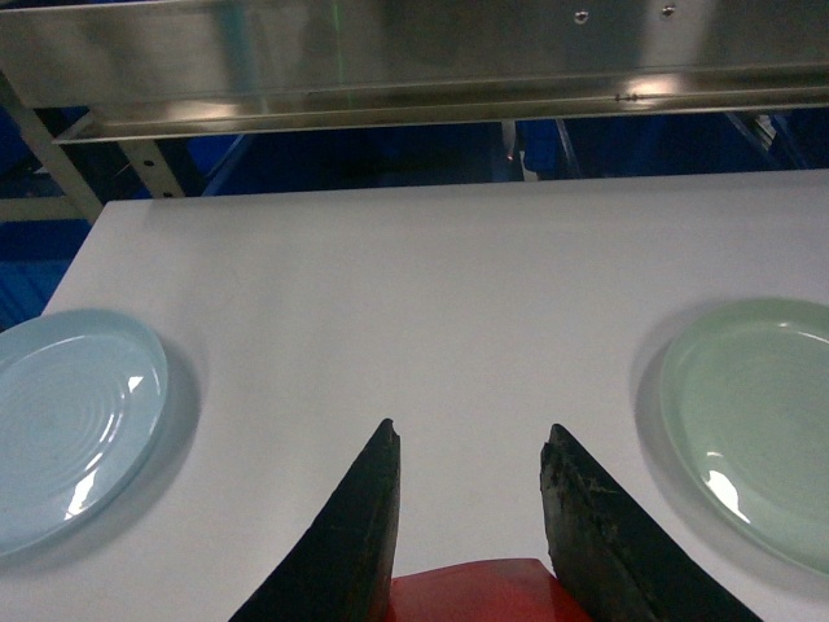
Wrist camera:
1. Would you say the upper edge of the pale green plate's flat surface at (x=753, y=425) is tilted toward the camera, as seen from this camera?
no
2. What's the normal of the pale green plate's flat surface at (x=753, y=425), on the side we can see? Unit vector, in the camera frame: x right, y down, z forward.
x=-0.08, y=-0.60, z=-0.80
